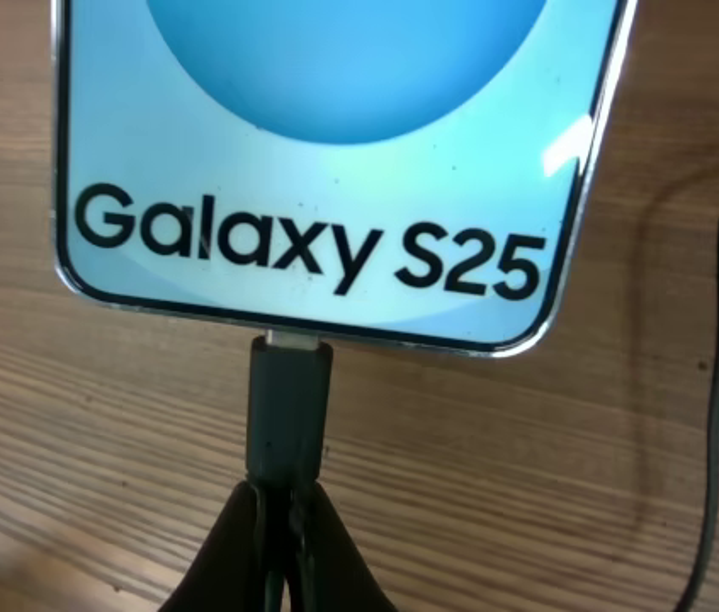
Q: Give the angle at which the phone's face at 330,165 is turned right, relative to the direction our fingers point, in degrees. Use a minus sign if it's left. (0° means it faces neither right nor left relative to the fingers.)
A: -4
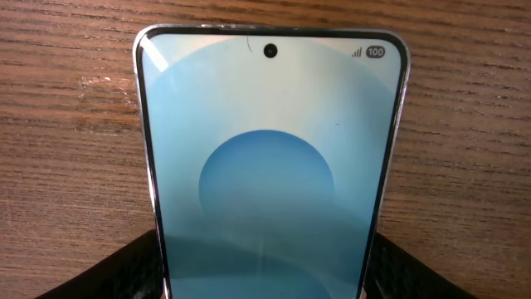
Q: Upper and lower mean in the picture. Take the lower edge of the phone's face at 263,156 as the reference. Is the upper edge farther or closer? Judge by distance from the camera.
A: Closer.
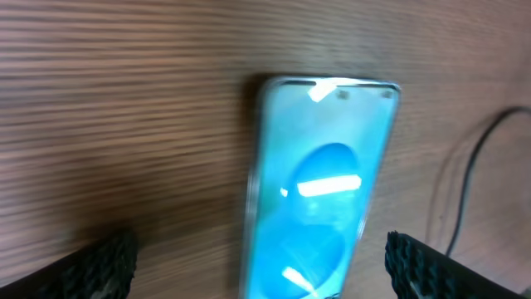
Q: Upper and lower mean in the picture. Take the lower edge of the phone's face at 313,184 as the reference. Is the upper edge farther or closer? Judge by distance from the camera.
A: Closer.
